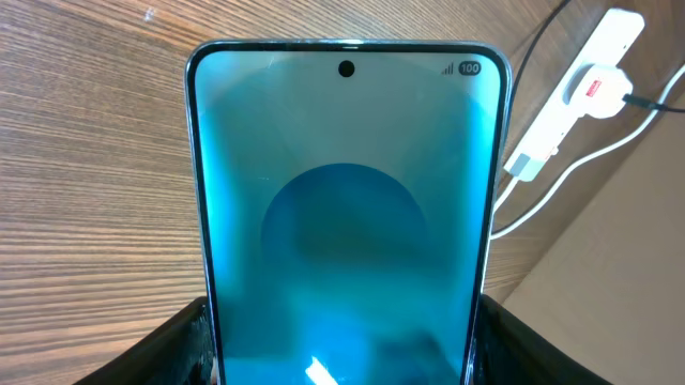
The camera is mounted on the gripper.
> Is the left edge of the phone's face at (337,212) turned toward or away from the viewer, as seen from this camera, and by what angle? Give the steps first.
Normal (right, down, forward): [0.02, 0.28, -0.96]
Result: 0°
